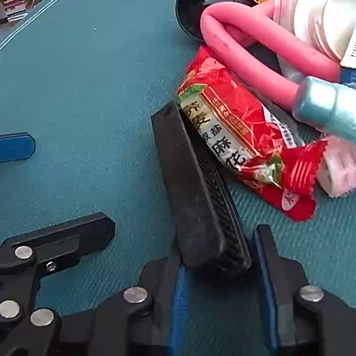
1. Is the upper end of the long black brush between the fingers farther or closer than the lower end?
farther
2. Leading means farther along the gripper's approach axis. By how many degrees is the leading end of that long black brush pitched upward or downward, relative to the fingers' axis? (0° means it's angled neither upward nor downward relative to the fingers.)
upward by 28°
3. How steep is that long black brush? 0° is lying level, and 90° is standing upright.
6°
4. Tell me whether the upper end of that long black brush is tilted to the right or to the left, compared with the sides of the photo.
to the left
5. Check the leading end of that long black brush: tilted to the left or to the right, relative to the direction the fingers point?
to the left
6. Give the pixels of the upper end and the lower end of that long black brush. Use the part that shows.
(166, 102) and (226, 279)
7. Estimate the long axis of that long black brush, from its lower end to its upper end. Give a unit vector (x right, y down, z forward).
[-0.20, -0.70, 0.68]
